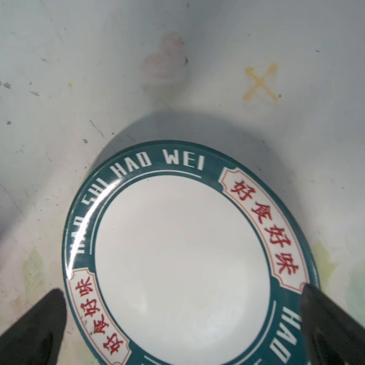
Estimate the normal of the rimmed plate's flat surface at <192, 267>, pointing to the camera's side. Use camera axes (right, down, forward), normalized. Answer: x=-0.31, y=0.15, z=-0.94
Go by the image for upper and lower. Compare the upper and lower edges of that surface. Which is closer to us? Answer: Upper.
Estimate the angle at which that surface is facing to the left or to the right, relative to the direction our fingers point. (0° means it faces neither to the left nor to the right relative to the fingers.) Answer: Left by 21 degrees.
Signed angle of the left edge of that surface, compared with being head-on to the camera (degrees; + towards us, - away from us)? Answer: -18
